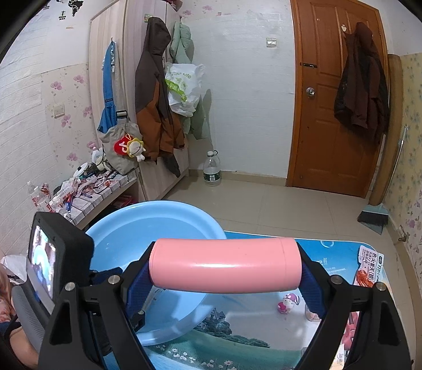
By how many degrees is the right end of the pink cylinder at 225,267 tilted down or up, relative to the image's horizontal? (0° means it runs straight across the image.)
up by 1 degree
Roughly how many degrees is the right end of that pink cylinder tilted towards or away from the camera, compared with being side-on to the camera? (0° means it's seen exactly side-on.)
towards the camera by 3 degrees
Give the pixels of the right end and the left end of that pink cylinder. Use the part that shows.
301,261 and 149,264
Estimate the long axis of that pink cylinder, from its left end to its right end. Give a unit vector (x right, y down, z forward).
x=0.99, y=-0.04, z=-0.11
